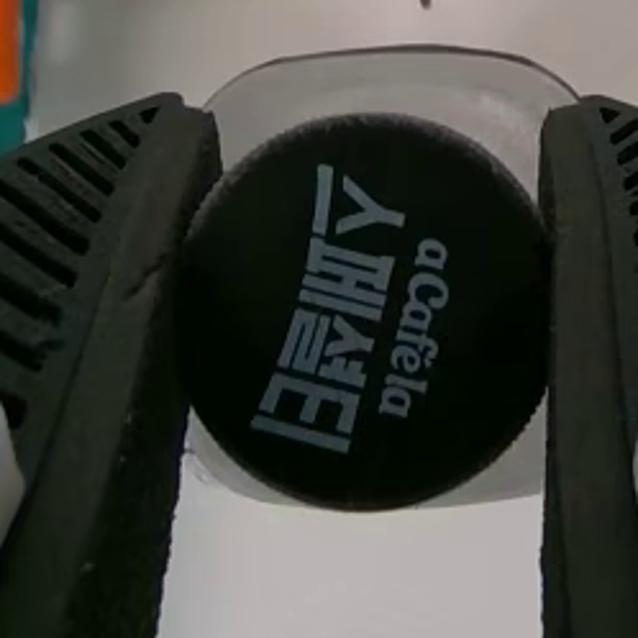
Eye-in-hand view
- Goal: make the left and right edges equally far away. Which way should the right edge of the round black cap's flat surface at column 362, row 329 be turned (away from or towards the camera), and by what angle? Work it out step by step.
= Normal (right, down, forward): [-0.11, 0.16, -0.98]
Result: Turn it 4 degrees away from the camera.
